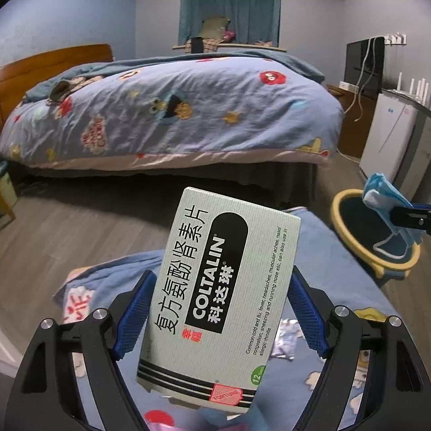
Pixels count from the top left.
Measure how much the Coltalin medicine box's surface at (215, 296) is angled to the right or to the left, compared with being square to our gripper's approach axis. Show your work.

Normal (right, down, forward): x=-0.01, y=-0.33, z=-0.94
Fingers: x=0.02, y=-0.25, z=0.97
Result: 0°

